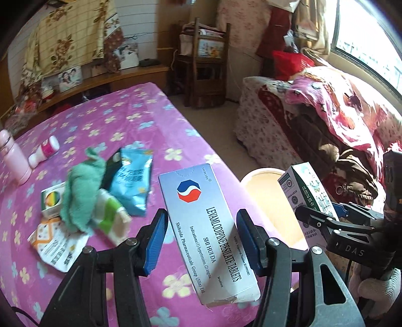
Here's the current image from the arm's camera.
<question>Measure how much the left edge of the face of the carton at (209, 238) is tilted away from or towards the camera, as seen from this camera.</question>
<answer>6° towards.</answer>
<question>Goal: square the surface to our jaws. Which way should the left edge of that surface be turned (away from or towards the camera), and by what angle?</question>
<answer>Turn it 2° away from the camera.</answer>
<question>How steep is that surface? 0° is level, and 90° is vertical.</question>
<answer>12°.</answer>
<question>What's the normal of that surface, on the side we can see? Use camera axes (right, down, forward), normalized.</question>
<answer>x=0.05, y=-0.53, z=-0.84</answer>
